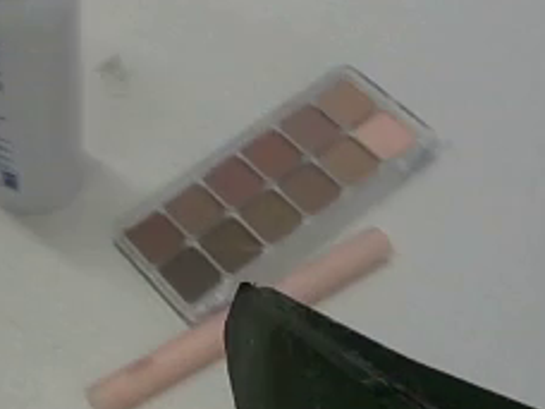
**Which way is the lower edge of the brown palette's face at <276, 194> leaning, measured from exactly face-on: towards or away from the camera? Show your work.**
Normal (right, down, forward): (0.16, -0.51, -0.85)
Result: Towards

